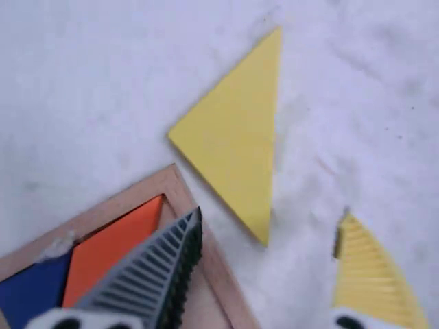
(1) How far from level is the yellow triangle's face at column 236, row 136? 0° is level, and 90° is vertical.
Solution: 2 deg
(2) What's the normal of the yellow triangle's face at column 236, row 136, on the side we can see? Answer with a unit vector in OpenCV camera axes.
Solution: [-0.05, 0.05, -1.00]
